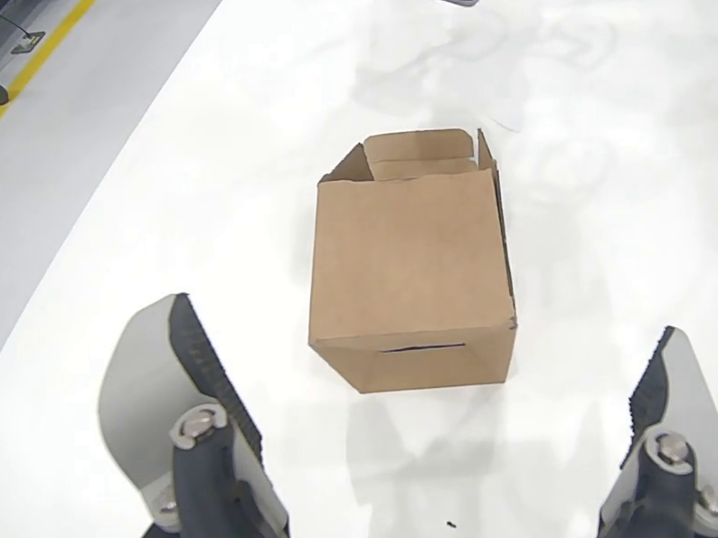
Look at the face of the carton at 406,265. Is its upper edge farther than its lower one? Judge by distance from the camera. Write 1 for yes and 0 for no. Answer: 1
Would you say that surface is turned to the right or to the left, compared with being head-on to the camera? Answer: left
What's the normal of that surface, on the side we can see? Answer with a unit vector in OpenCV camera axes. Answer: (-0.24, -0.51, -0.83)
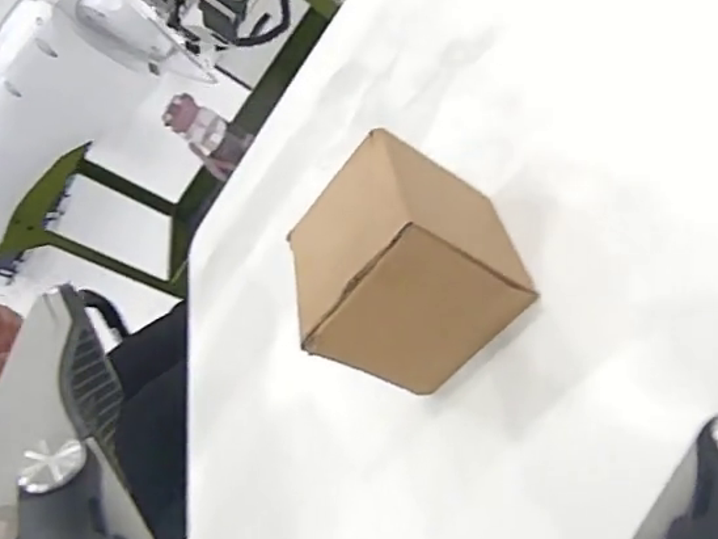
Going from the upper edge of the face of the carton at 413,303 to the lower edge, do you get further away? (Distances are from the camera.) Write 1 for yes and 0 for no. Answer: 1
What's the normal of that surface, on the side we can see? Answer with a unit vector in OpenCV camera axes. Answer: (0.09, 0.61, -0.79)
